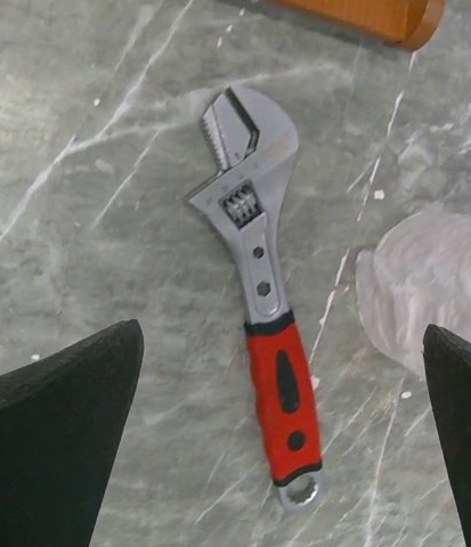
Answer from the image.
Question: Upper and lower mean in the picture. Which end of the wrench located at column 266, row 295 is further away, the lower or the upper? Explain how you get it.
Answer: Ends: lower column 298, row 509; upper column 235, row 86
Axis, upper to lower (right, down, forward): (0.16, 0.96, 0.25)
Result: Lower

